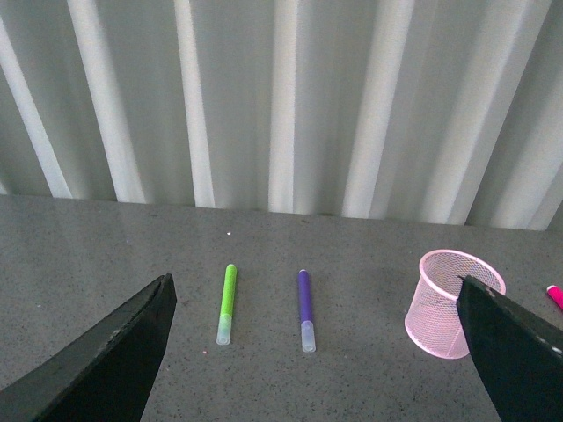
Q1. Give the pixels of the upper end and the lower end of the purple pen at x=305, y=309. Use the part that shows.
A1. x=303, y=269 and x=308, y=351

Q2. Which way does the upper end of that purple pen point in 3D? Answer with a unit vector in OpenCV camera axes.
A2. x=0.00, y=-0.51, z=0.86

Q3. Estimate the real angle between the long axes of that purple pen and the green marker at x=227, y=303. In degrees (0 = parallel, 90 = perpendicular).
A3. 3 deg

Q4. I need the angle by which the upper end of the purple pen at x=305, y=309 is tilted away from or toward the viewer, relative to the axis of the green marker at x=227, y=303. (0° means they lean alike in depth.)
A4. 2 deg away

